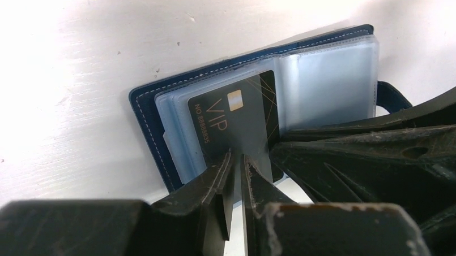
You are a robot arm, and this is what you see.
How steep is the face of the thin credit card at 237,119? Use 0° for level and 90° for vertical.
3°.

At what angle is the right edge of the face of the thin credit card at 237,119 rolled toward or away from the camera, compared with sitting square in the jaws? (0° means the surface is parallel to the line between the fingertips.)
Away by 30°.

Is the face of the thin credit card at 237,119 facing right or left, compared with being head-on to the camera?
Right.

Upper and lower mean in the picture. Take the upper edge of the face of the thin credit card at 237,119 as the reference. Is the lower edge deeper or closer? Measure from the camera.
Deeper.

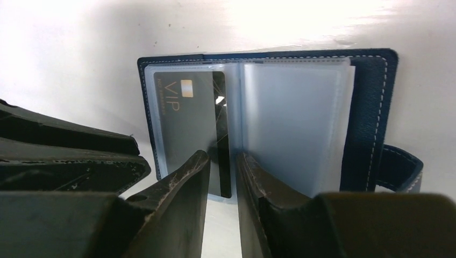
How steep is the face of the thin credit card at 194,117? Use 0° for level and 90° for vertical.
1°.

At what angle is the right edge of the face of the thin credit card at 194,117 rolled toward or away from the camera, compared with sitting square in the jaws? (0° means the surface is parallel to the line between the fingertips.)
Toward by 29°.

